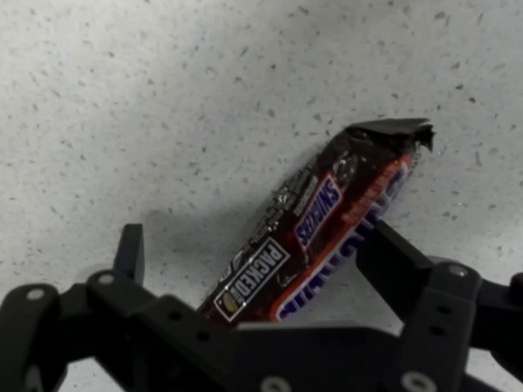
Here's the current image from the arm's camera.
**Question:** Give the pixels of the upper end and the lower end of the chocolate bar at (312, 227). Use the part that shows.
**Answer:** (409, 109) and (223, 334)

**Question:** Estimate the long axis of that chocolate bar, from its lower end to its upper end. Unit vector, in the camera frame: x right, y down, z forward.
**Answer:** x=0.57, y=-0.79, z=-0.25

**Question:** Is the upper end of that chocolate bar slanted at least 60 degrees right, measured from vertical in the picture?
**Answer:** no

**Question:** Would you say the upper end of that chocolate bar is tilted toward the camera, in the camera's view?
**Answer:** yes

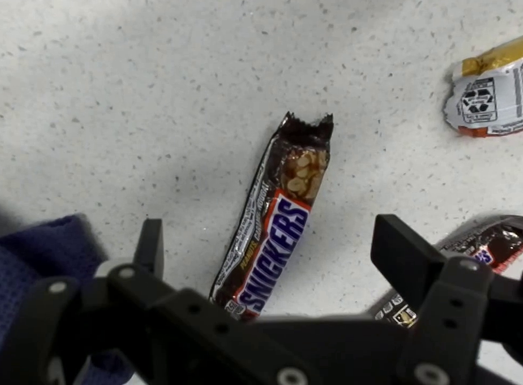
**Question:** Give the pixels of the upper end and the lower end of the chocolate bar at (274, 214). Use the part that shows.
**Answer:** (316, 110) and (233, 317)

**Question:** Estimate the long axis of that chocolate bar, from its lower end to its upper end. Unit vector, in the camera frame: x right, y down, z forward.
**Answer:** x=0.33, y=-0.89, z=-0.31

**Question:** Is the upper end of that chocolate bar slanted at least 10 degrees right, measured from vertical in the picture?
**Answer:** yes

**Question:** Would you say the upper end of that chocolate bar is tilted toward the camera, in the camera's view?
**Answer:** yes

